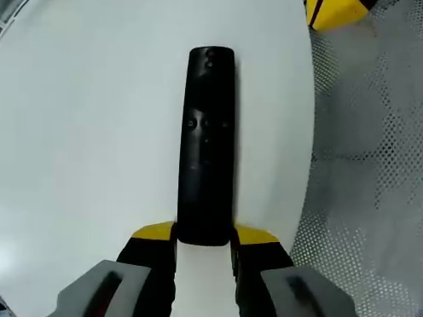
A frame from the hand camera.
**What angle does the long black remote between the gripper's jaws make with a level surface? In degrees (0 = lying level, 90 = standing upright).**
4 degrees.

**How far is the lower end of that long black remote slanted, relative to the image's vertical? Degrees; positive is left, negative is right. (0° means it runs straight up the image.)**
2

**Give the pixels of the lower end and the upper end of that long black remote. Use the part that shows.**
204,245 and 211,46

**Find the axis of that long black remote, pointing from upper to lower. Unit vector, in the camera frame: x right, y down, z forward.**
[-0.04, 1.00, 0.01]

